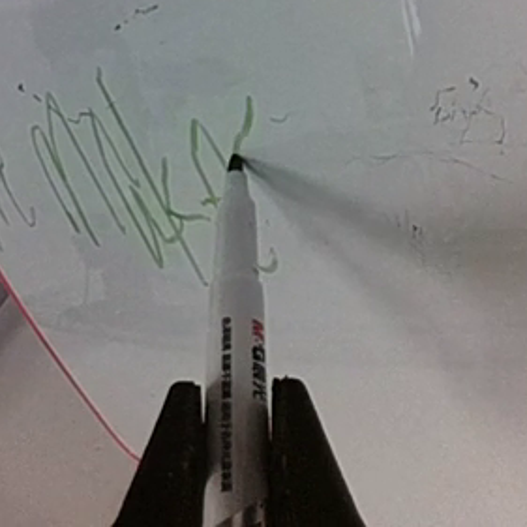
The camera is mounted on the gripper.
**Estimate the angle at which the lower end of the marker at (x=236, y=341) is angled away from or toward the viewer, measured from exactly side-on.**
toward the viewer by 47 degrees

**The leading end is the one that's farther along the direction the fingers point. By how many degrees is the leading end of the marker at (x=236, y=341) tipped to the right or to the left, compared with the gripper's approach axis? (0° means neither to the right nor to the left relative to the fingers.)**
to the left by 1 degree

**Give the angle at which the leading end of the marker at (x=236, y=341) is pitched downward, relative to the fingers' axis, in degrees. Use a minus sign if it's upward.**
2

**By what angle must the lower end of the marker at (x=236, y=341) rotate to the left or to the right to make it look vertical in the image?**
0 degrees

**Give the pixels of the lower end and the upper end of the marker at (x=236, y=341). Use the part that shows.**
(x=237, y=526) and (x=235, y=156)

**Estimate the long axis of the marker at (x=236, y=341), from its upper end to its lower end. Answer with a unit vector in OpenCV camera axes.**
[0.04, 0.65, -0.76]

